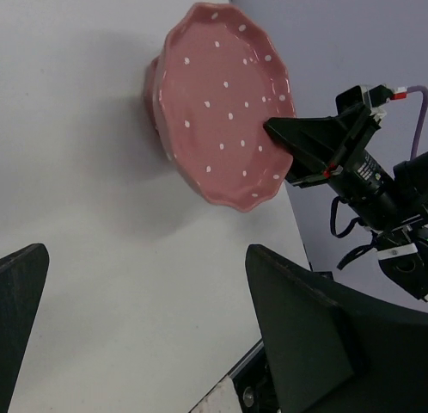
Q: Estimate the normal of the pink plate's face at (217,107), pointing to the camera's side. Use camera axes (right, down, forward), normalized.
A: (0.72, 0.00, -0.69)
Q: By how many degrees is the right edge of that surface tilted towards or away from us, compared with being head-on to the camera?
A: Away by 48 degrees.
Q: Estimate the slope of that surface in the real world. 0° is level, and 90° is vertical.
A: 11 degrees.
